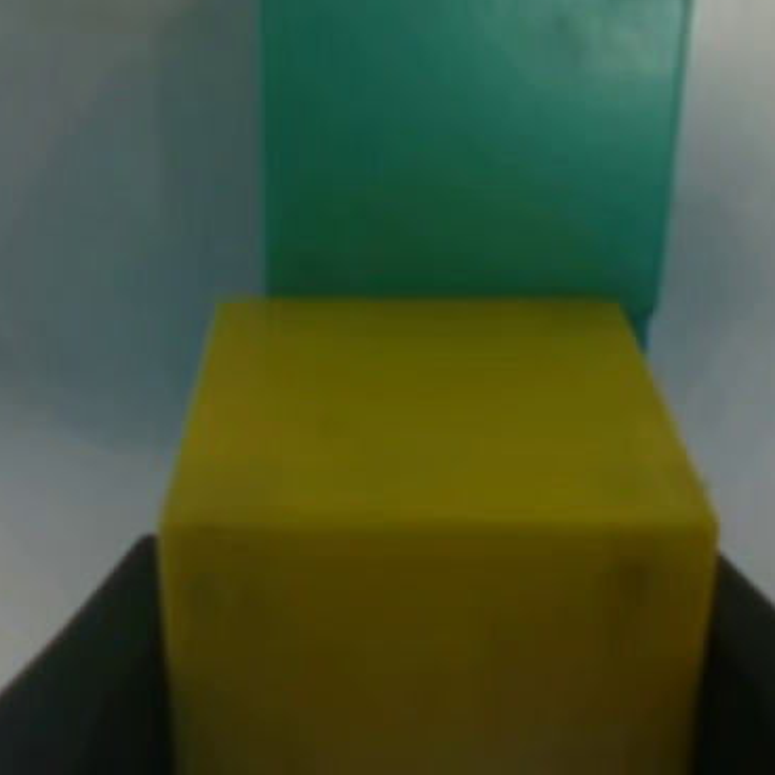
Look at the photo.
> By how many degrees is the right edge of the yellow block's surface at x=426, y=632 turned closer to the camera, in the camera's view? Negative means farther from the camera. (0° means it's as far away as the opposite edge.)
-6
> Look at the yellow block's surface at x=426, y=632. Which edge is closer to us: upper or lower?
upper
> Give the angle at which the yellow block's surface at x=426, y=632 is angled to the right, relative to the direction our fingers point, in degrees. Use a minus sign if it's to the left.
3
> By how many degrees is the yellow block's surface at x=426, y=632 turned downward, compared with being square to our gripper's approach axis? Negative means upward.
-4
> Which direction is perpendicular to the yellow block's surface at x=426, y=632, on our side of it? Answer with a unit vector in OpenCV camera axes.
(0.06, 0.40, -0.91)
